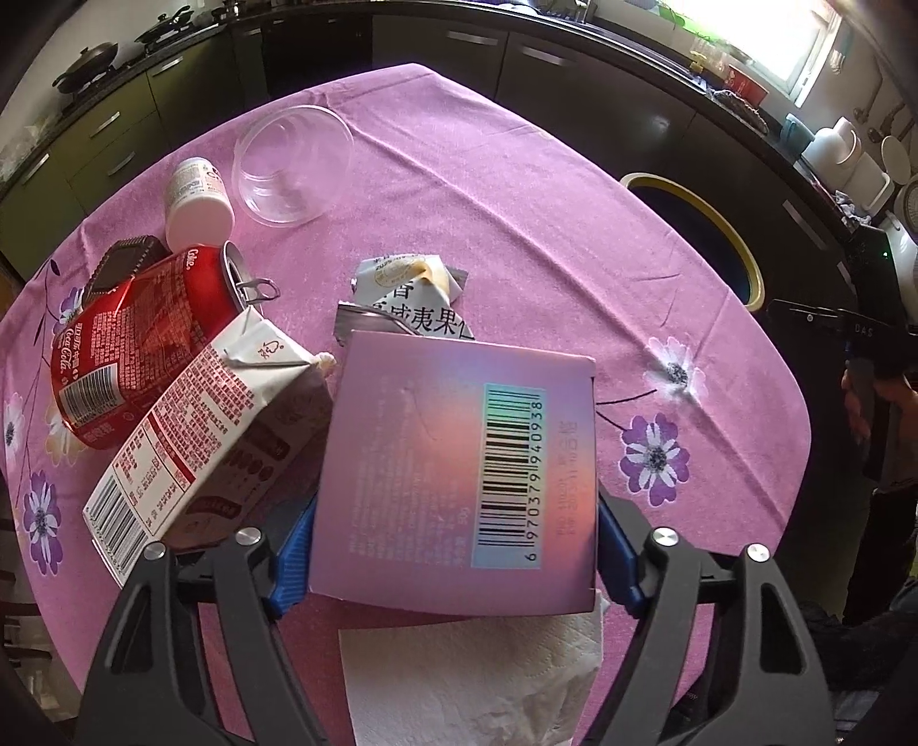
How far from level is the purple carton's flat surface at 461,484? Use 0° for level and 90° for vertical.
3 deg.
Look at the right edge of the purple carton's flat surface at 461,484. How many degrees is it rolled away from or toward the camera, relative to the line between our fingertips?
Away from the camera by 4 deg.
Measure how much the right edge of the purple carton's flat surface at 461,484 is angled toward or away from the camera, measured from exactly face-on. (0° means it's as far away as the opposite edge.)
Away from the camera by 6 deg.
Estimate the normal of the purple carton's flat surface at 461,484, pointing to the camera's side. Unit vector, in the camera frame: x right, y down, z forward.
(0.09, -0.38, -0.92)
